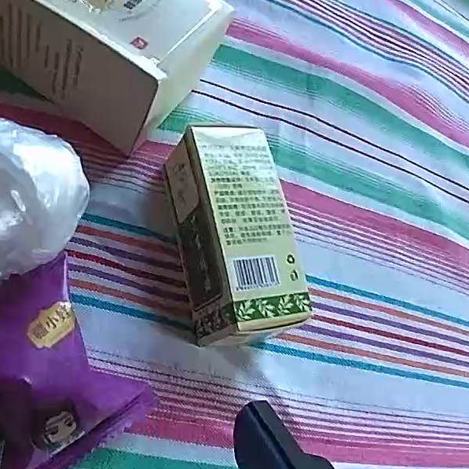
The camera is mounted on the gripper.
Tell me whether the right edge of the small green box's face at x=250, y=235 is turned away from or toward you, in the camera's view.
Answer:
away
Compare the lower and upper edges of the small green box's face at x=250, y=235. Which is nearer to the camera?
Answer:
lower
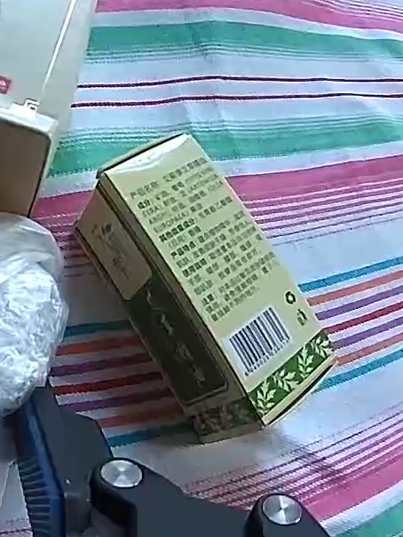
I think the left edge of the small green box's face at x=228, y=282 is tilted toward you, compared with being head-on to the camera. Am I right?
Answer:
yes
